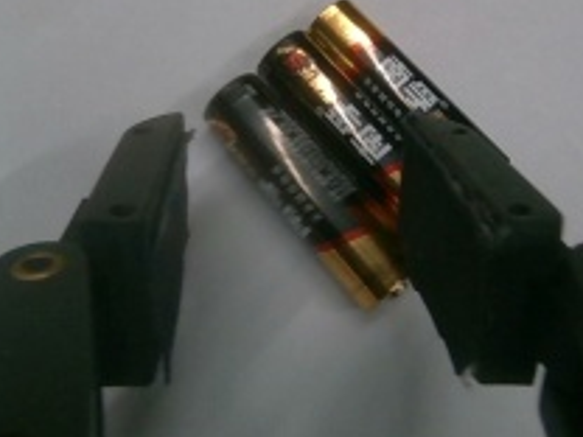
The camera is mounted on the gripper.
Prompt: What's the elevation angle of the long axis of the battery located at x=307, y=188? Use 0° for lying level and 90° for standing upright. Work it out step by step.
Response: Ends: upper x=222, y=87; lower x=396, y=294
Axis, lower to upper (right, down, forward): [-0.64, -0.77, 0.04]
Up: [0.23, -0.29, -0.93]
Result: 2 degrees.

